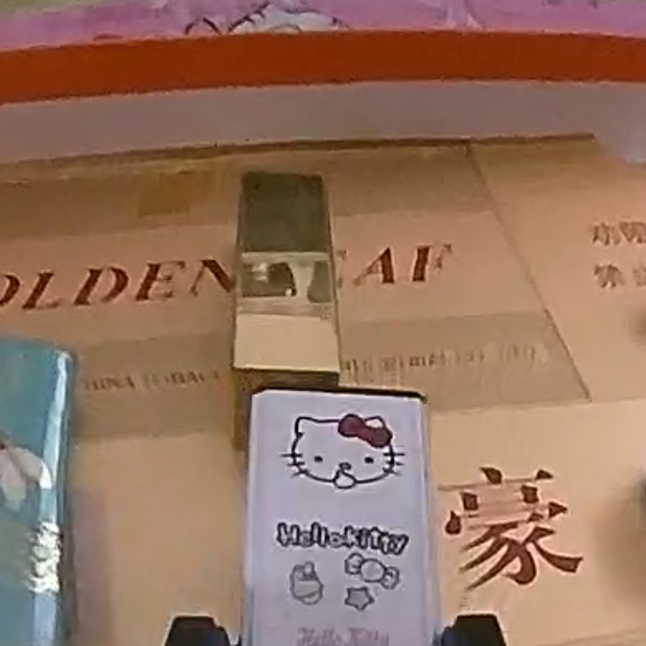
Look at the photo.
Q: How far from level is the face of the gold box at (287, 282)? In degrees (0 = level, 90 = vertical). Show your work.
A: Normal (right, down, forward): x=0.09, y=-0.73, z=-0.68
Up: x=0.07, y=-0.68, z=-0.73
Result: 4 degrees
